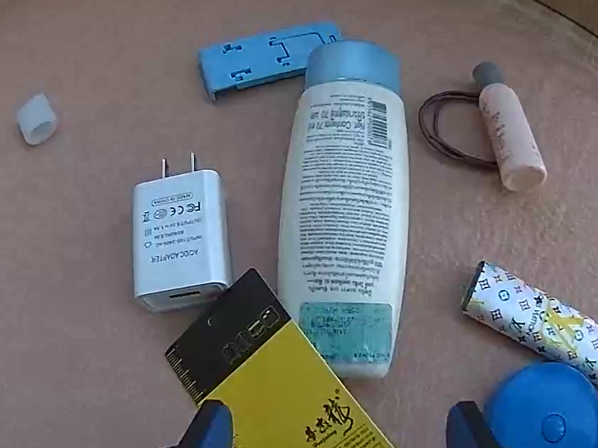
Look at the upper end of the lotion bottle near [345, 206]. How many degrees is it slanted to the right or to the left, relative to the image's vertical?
3 deg right

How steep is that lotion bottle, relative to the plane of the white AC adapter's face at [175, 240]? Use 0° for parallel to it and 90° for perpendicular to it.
4 deg

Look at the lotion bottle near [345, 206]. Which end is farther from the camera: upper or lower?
upper

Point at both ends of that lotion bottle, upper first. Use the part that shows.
[353, 36] and [337, 377]

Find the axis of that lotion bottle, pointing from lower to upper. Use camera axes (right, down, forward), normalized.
(0.07, -0.93, 0.37)

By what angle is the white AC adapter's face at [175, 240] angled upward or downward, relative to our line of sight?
25 deg up

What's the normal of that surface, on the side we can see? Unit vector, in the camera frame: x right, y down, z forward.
(-0.04, -0.44, -0.90)

